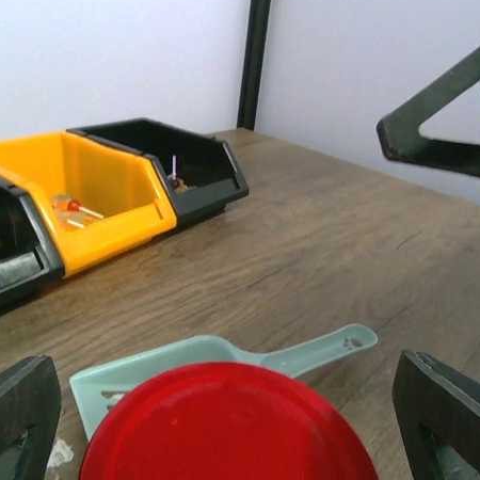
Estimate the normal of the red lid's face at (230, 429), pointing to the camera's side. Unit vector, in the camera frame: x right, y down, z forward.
x=0.11, y=-0.78, z=-0.62
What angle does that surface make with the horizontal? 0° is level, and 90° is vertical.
10°
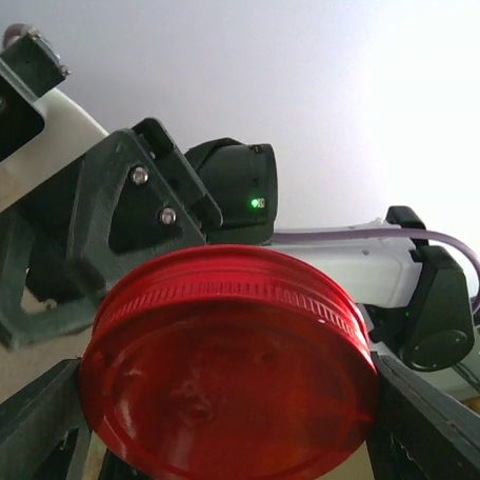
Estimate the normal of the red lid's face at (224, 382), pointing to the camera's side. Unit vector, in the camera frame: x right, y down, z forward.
x=0.00, y=0.48, z=-0.88
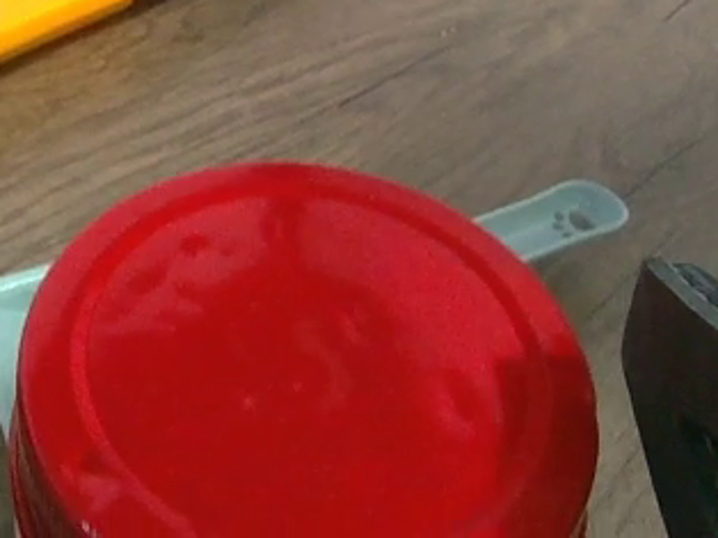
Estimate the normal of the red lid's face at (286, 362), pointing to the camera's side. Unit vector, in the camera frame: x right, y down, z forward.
x=0.14, y=-0.70, z=-0.70
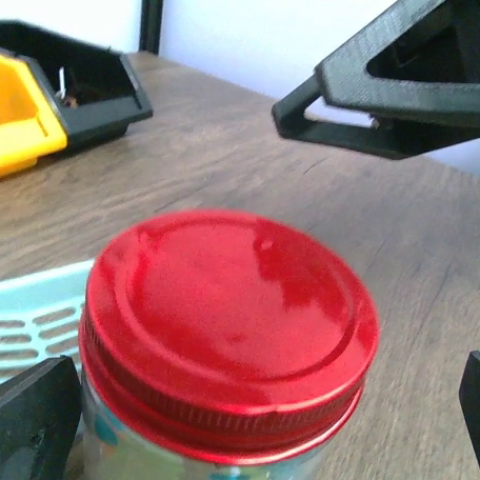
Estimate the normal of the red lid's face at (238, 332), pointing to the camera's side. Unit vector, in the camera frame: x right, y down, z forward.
x=0.19, y=-0.79, z=-0.59
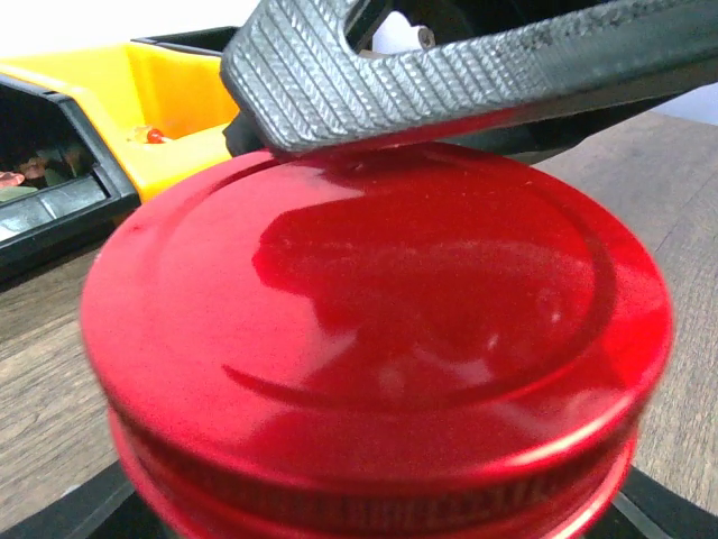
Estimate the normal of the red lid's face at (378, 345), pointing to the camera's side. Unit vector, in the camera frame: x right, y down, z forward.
x=0.03, y=-0.71, z=-0.70
